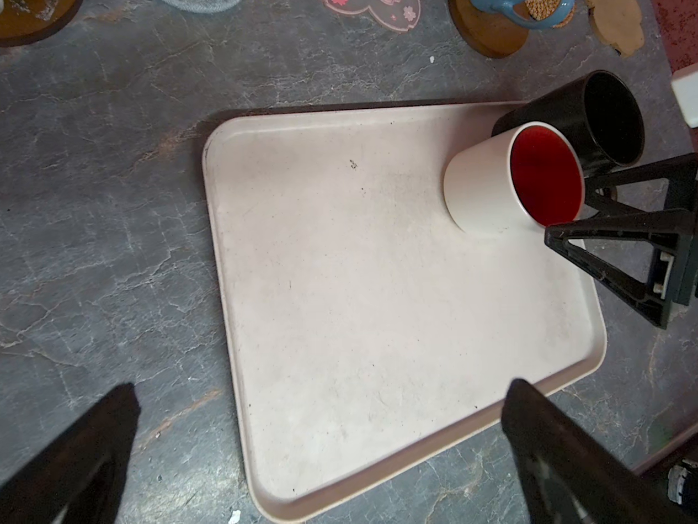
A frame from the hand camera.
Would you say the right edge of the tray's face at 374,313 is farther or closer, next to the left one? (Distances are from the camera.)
farther
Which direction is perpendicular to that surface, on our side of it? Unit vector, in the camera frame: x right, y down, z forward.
x=0.44, y=-0.03, z=-0.90
